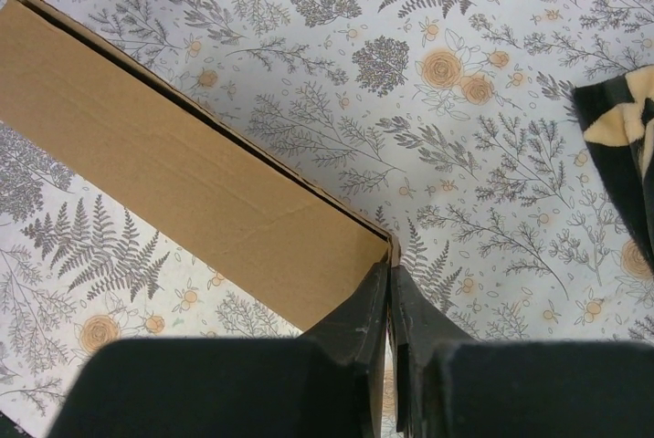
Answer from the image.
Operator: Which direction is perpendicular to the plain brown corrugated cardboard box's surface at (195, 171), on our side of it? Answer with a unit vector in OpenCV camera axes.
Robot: (-0.27, -0.01, -0.96)
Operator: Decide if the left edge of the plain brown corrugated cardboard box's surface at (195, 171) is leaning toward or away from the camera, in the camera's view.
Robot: away
